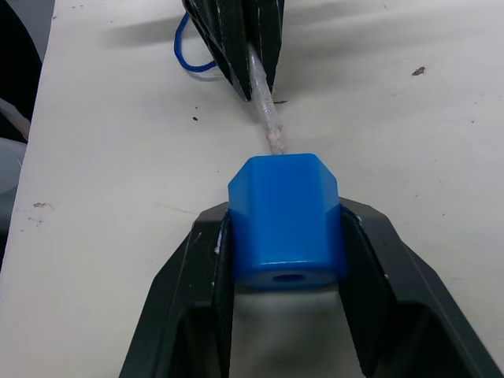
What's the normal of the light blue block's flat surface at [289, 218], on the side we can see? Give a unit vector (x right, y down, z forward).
[0.02, -0.40, -0.92]
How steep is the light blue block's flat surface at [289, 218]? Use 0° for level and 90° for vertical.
6 degrees
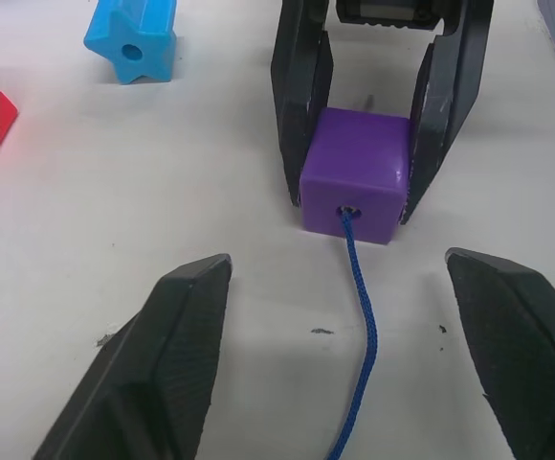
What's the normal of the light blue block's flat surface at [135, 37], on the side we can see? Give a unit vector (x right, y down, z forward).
[-0.02, 0.86, -0.51]
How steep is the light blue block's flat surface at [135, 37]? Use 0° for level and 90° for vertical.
89 degrees
